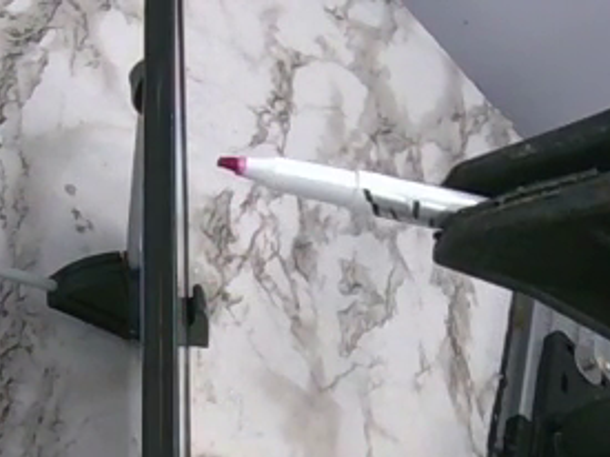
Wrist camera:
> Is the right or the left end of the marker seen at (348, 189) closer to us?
Left.
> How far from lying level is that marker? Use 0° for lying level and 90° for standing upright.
27 deg.
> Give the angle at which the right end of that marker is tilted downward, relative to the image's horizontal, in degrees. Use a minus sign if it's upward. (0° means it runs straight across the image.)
12
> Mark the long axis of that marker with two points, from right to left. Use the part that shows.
(479, 216) and (218, 162)
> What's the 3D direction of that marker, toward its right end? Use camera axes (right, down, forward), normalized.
(0.97, 0.20, 0.16)
